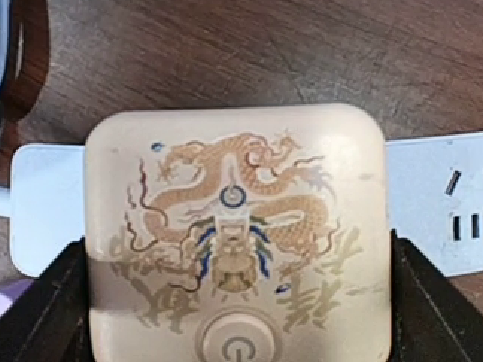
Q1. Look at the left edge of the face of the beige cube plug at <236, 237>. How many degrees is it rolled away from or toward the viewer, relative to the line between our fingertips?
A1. away from the viewer by 2 degrees

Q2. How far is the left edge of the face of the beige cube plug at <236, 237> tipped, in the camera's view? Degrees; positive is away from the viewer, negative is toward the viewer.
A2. 2

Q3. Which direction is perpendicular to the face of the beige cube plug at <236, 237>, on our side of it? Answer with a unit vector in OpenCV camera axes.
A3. (-0.03, 0.07, -1.00)

